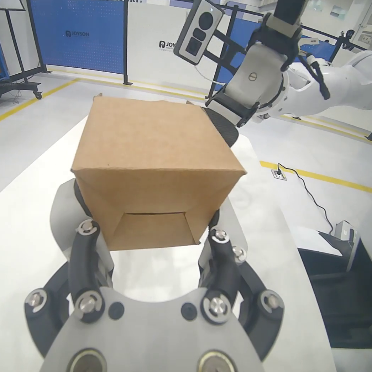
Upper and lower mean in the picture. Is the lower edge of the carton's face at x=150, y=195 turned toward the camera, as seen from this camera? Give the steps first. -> Normal (right, down, forward): x=0.24, y=0.72, z=-0.65
Result: No
